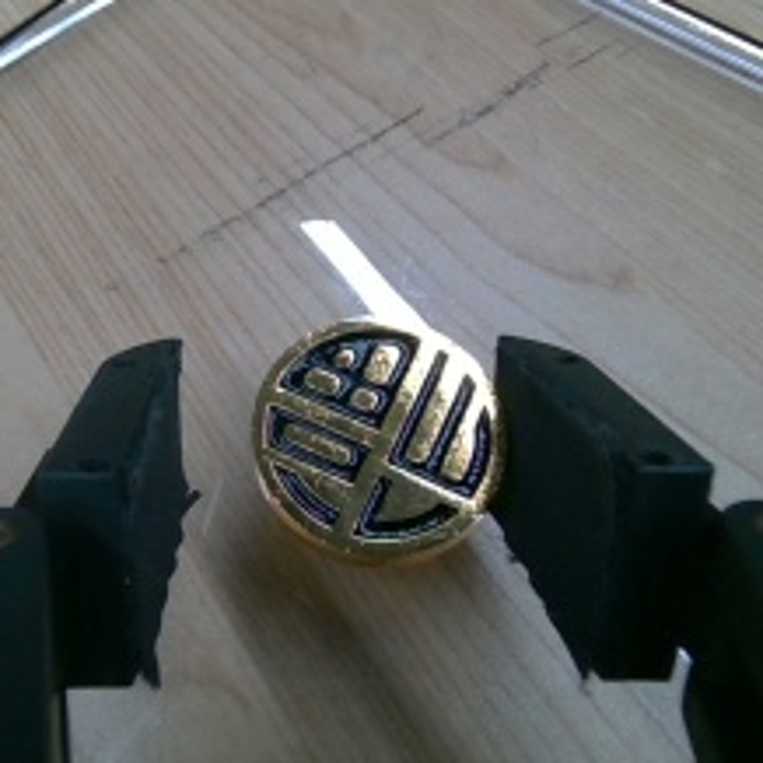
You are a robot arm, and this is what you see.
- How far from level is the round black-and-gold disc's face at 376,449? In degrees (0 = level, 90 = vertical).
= 6 degrees
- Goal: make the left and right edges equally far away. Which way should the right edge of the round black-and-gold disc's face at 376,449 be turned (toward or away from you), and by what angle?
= turn it 4 degrees toward me
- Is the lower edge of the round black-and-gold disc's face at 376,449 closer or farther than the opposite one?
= closer
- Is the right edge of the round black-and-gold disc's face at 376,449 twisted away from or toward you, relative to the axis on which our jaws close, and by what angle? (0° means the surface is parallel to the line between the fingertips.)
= 4 degrees toward
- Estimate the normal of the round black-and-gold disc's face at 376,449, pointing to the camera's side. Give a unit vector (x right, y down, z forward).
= (0.08, -0.33, -0.94)
